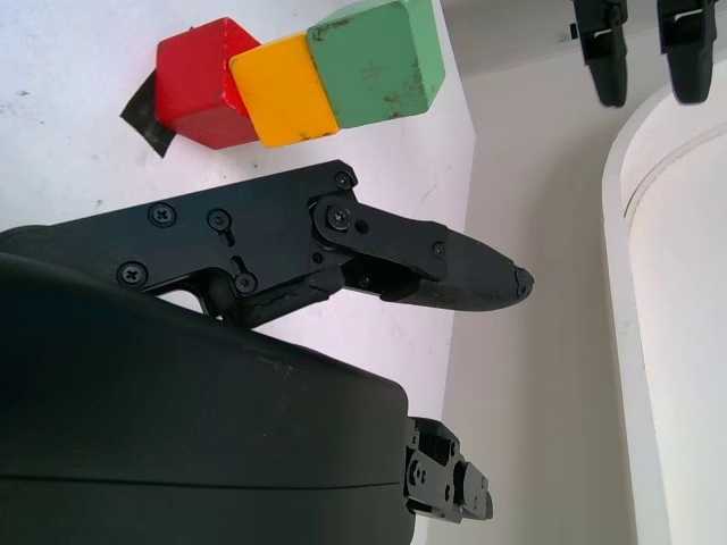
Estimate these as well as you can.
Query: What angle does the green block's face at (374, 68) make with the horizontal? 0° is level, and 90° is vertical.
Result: 86 degrees
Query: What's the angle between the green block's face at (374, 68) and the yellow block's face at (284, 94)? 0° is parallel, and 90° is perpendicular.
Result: 7 degrees
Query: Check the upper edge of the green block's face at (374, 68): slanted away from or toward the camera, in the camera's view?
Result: toward the camera
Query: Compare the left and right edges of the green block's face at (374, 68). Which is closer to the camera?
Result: the right edge
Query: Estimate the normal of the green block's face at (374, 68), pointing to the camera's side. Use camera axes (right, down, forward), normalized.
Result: x=-0.22, y=0.68, z=-0.70
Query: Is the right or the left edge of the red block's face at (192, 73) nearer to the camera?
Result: the right edge
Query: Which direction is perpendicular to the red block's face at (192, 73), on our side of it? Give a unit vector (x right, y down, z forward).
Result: x=-0.45, y=-0.07, z=-0.89
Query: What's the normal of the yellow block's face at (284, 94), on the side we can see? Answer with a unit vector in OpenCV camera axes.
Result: x=-0.29, y=0.60, z=-0.74
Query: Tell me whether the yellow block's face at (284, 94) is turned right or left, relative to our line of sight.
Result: left
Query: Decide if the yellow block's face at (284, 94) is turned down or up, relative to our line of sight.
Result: down
